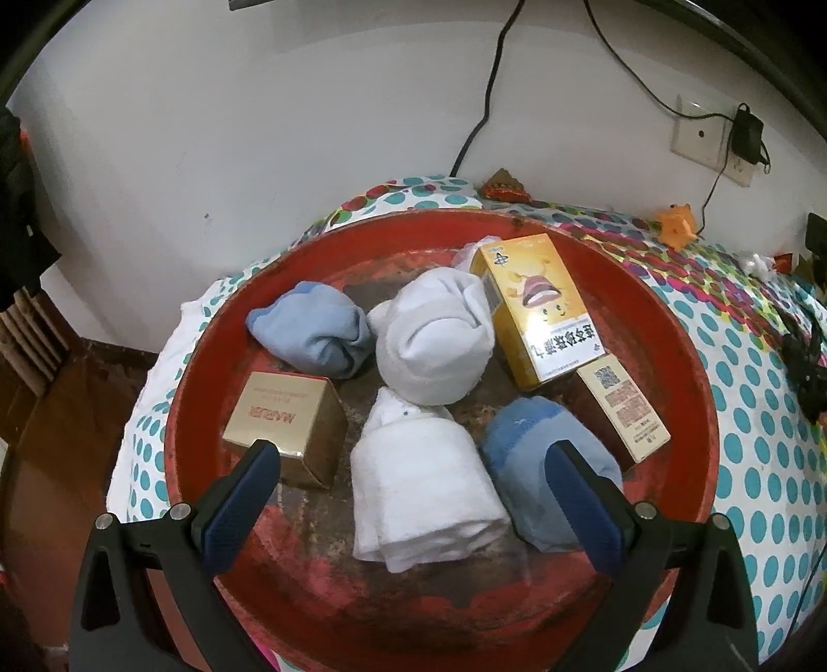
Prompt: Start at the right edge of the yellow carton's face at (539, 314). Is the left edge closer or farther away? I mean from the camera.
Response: Closer.

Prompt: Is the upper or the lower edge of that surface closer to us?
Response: The lower edge.

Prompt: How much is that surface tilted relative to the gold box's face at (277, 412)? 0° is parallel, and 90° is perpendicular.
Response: 25 deg.

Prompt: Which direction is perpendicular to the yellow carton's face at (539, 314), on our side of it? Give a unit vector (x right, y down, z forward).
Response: x=0.07, y=-0.30, z=-0.95

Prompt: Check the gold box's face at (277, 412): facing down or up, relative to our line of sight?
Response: Up.

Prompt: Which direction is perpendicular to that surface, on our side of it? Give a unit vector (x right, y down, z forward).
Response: x=-0.05, y=-0.66, z=-0.75

